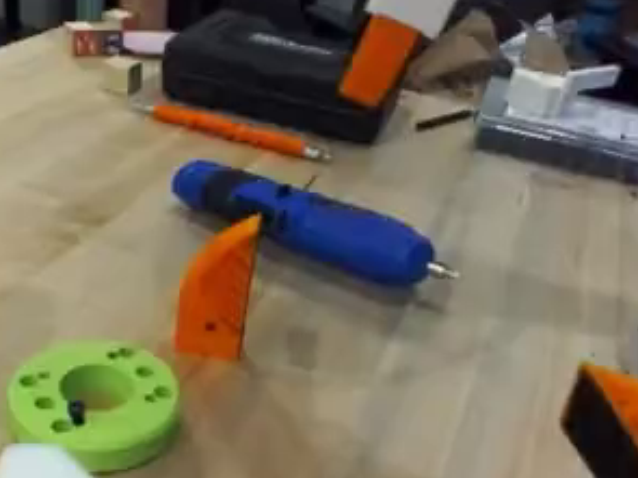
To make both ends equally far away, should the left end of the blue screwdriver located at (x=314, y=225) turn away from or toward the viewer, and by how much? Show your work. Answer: Ends: left (x=177, y=168); right (x=455, y=282)
Axis, right to left (right, down, forward): x=-0.86, y=-0.37, z=0.36
Result: Turn it toward the viewer by 22 degrees.
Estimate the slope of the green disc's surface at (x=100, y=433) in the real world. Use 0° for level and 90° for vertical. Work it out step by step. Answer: Normal (right, down, forward): x=0.18, y=-0.87, z=-0.46
Up: x=0.18, y=-0.87, z=-0.46
Result: 0 degrees.
